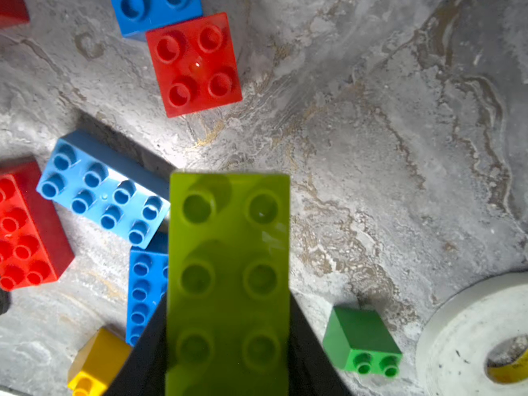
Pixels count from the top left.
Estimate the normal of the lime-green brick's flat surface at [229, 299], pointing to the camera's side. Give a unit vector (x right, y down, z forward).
(0.11, 0.16, -0.98)
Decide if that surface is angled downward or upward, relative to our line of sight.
Downward.
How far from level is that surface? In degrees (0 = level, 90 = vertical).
17 degrees.
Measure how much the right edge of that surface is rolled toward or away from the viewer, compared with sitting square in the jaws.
1 degree toward the viewer.
